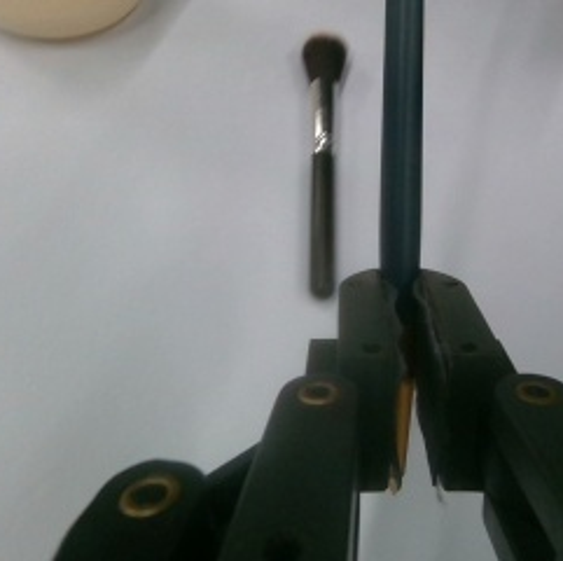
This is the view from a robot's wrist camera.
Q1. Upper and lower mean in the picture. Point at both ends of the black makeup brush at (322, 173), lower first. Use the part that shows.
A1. (321, 298) and (324, 35)

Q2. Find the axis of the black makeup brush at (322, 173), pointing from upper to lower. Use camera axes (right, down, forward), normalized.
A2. [-0.04, 0.93, -0.37]

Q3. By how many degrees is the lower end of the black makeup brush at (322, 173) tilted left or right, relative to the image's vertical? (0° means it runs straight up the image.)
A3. Left by 1 deg.

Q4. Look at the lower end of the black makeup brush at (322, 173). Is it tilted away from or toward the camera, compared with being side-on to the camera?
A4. Toward.

